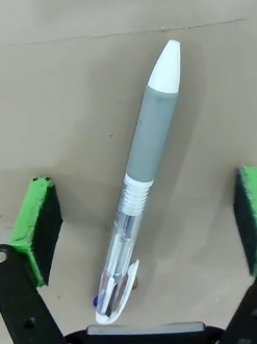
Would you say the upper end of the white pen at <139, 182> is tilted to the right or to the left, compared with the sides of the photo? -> Right.
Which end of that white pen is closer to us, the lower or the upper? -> Upper.
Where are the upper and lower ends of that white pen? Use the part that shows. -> <172, 40> and <104, 324>
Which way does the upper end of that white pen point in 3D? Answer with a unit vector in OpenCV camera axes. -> x=0.18, y=-0.83, z=-0.52
